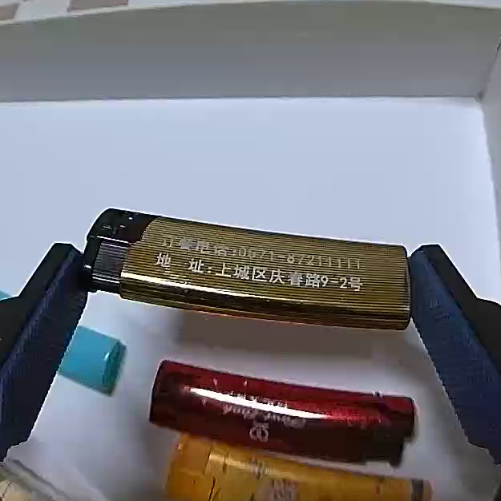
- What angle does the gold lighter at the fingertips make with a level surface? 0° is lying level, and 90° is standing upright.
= 9°
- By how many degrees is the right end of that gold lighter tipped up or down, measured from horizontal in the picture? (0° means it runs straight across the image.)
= down by 8°
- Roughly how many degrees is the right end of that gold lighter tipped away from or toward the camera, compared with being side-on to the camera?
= toward by 1°
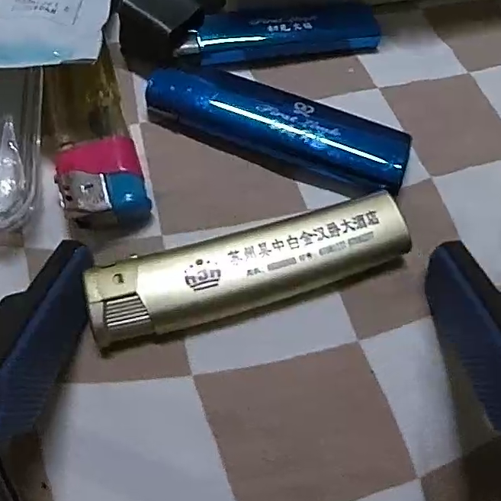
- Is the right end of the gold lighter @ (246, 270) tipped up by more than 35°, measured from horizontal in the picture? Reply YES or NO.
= NO
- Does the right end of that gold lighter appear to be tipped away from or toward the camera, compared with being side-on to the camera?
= away
